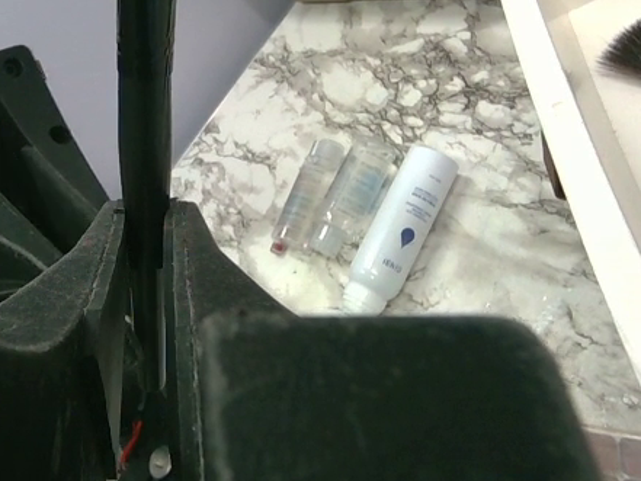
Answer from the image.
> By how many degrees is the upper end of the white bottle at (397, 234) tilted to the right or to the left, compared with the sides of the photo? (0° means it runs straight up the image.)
right by 27°
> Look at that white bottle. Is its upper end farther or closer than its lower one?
farther
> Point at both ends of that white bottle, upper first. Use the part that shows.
(438, 152) and (355, 317)
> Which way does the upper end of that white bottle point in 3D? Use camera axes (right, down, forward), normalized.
[0.47, -0.88, 0.12]
